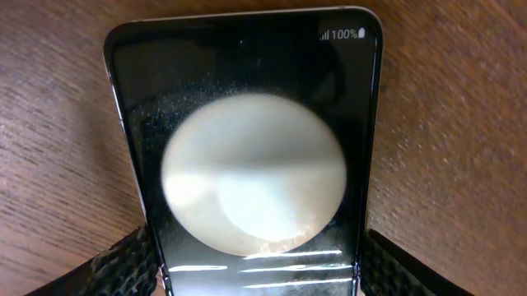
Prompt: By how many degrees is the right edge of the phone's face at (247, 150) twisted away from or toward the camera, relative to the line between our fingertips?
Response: 1 degree away

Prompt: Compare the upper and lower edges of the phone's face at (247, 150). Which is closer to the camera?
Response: upper

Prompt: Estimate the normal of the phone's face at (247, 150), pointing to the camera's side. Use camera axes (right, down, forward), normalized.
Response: [0.01, 0.28, -0.96]

